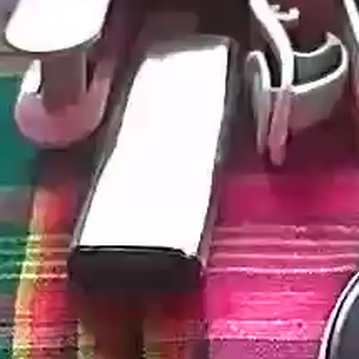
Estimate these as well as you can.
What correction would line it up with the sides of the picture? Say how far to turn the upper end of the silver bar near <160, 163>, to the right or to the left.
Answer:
Turn it to the left by 16 deg
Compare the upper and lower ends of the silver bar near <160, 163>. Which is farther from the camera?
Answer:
The upper end
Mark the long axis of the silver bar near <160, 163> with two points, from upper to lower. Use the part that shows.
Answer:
<198, 28> and <123, 298>
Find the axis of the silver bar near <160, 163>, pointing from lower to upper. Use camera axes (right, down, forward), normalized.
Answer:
(0.16, -0.63, 0.76)
